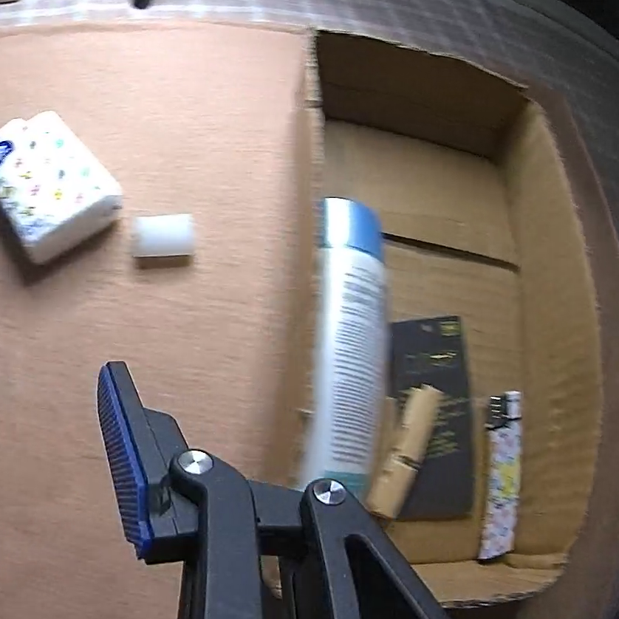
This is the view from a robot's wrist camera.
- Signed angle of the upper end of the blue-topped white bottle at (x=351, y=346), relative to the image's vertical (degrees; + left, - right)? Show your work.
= Ends: upper (x=347, y=196); lower (x=333, y=495)
Result: -3
